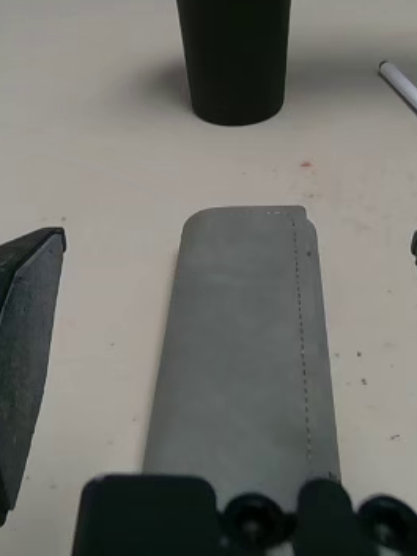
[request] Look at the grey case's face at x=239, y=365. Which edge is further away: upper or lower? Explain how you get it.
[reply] Normal (right, down, forward): (-0.08, -0.71, -0.70)
Result: the upper edge
